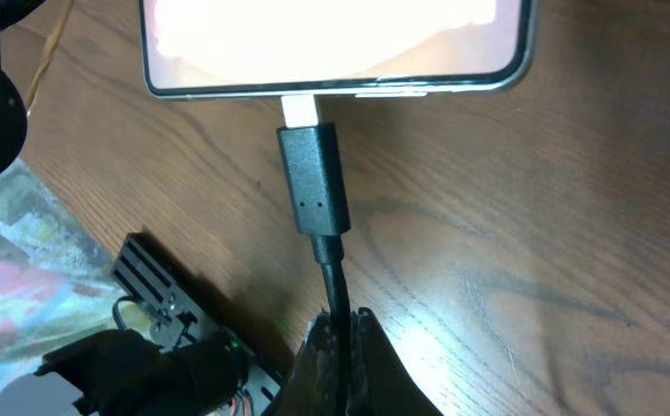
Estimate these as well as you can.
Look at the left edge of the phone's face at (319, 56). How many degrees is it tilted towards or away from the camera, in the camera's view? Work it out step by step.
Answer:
Normal (right, down, forward): [-0.41, 0.24, -0.88]
Result: away by 27 degrees
